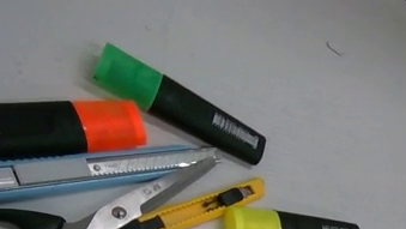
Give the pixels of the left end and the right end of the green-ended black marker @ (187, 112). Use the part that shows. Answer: (98, 62) and (263, 154)
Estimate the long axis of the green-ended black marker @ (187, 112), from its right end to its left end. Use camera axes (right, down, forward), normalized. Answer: x=-0.87, y=-0.46, z=-0.19
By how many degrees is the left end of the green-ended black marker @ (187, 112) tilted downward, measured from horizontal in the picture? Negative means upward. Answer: -29
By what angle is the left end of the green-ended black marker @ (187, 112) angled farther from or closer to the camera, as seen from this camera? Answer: 10 degrees closer to the camera
